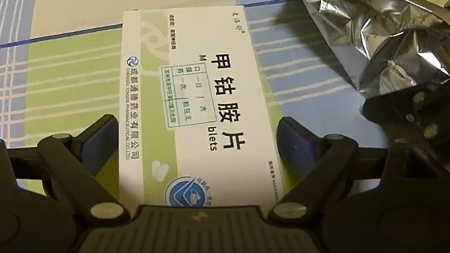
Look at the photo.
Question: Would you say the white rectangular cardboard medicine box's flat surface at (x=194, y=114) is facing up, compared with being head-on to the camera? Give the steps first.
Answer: Normal (right, down, forward): (0.13, -0.42, -0.90)
Result: yes

